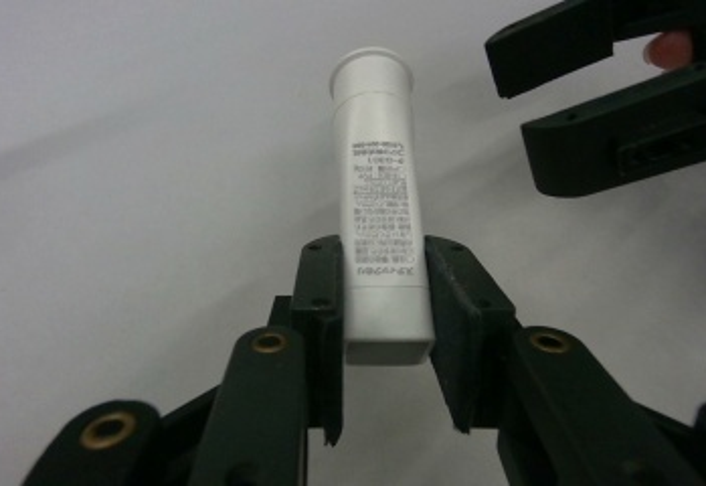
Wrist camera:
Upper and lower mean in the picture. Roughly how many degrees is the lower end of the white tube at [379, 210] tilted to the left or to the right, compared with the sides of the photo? 5° to the right
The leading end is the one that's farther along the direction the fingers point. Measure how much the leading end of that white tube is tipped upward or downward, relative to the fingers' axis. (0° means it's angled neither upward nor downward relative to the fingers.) 42° upward
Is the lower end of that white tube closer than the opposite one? yep
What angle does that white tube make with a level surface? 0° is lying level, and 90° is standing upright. 5°
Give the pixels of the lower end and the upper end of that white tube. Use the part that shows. [392, 364] and [365, 49]
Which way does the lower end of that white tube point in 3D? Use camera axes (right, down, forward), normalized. [0.04, 0.86, -0.51]
